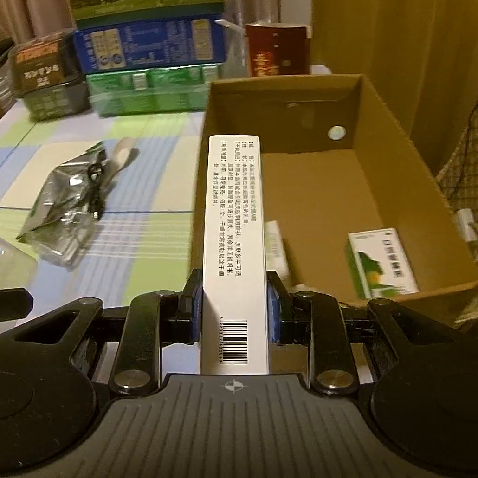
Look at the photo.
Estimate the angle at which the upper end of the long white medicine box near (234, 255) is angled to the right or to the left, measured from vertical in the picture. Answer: 1° right
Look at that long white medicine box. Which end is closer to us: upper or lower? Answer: lower
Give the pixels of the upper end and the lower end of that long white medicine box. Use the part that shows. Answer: (235, 135) and (232, 375)
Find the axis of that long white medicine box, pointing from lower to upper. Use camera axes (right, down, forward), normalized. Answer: (0.00, -0.91, 0.41)
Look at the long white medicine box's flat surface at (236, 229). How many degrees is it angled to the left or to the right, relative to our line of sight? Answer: 1° right
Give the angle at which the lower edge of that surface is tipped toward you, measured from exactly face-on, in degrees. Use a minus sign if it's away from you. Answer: 27
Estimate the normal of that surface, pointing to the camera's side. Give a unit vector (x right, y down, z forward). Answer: (0.03, -0.42, -0.91)
